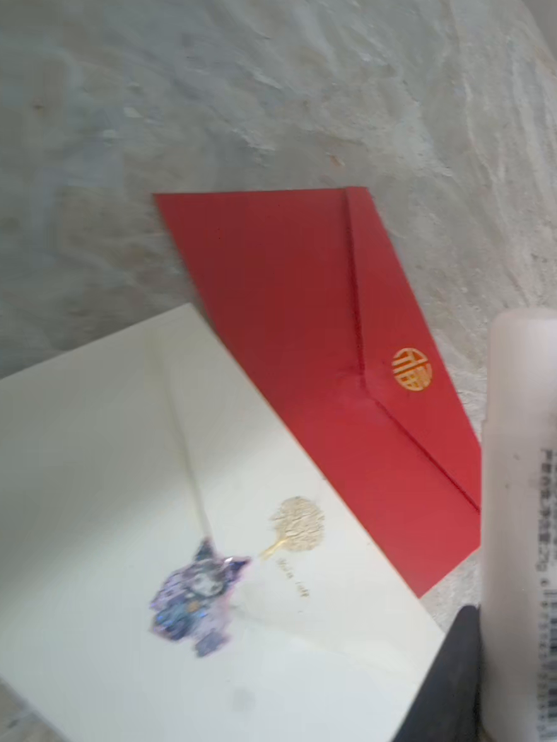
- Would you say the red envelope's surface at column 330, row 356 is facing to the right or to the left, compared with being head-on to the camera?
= Right
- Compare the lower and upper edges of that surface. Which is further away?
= Upper
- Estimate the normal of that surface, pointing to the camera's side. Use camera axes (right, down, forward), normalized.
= x=0.20, y=-0.29, z=-0.93
